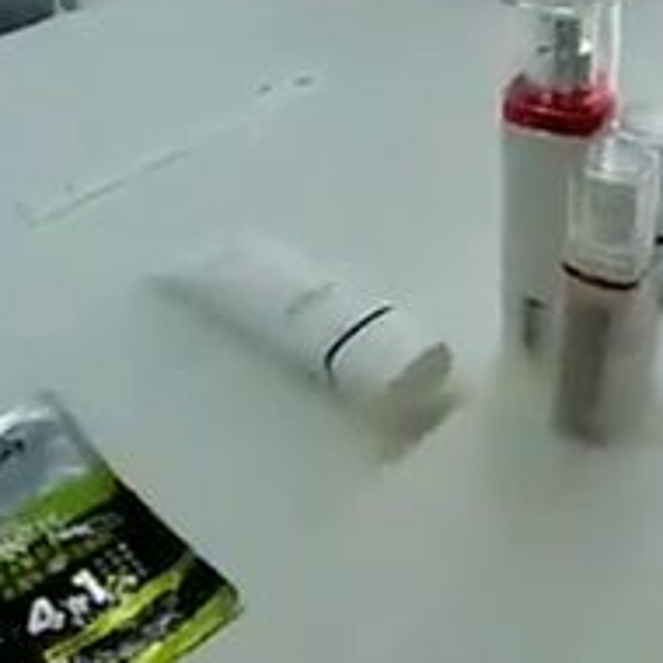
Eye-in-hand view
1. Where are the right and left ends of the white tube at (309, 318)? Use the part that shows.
(441, 387) and (178, 247)
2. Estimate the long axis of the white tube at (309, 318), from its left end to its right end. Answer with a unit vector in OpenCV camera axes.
(0.63, 0.34, -0.70)
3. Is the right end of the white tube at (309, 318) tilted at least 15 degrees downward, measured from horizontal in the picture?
Yes.
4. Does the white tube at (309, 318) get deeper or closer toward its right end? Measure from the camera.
Closer.
